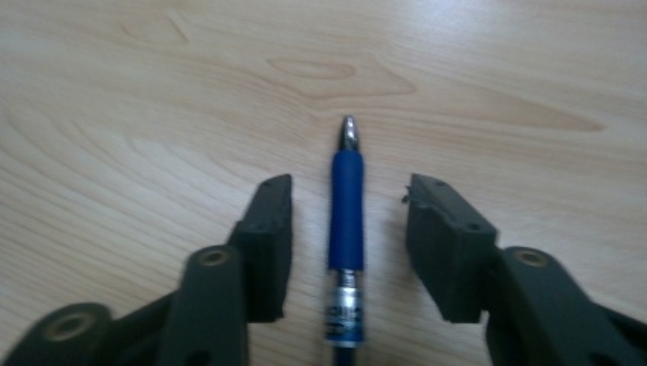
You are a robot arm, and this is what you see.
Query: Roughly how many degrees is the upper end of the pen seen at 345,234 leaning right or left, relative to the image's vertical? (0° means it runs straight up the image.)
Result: 1 degree right
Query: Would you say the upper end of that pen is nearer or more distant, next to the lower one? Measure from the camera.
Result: More distant
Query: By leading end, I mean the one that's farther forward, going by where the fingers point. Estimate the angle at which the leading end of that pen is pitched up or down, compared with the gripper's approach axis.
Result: 51 degrees up
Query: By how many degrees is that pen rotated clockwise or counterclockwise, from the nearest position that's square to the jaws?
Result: 2 degrees clockwise
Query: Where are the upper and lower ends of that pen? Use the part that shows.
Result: 346,116 and 343,365
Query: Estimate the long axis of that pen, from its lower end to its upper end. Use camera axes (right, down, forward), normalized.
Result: x=0.03, y=-0.93, z=0.36
